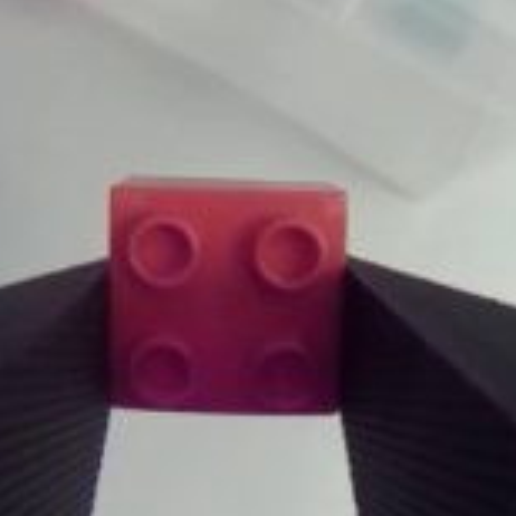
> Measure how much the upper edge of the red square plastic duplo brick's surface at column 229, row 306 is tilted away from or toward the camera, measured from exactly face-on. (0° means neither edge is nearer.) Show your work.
Normal (right, down, forward): x=0.02, y=0.20, z=-0.98
Result: 15° toward.
